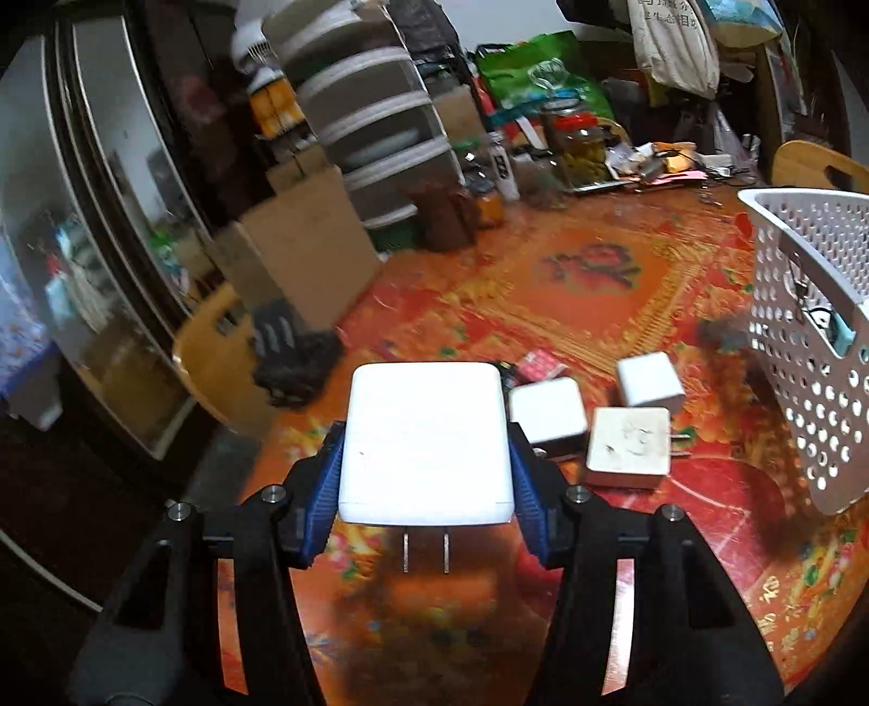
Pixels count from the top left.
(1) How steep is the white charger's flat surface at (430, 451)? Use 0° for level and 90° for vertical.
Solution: 24 degrees
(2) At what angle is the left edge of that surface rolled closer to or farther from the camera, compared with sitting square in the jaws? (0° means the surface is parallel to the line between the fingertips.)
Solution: 3 degrees farther
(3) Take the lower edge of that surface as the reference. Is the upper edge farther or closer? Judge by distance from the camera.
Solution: farther
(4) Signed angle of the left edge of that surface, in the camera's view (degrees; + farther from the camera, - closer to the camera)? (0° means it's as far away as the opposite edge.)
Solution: 2
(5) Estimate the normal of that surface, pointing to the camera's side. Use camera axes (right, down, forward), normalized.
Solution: x=-0.02, y=-0.60, z=-0.80
